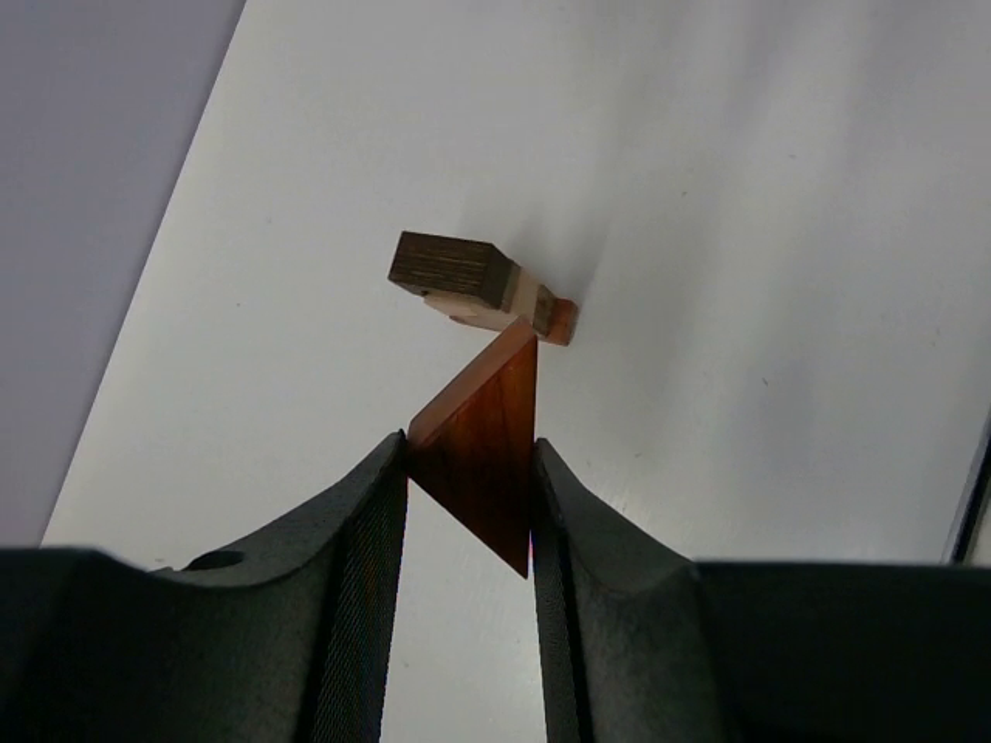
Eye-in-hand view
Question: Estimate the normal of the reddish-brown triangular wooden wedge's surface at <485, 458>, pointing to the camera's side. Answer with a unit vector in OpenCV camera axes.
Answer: (0.20, 0.30, -0.93)

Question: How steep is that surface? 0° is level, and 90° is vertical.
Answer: 44°

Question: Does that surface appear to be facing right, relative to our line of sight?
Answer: yes

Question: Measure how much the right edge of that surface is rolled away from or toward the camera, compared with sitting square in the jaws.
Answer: 12° away

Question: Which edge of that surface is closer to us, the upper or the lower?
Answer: upper

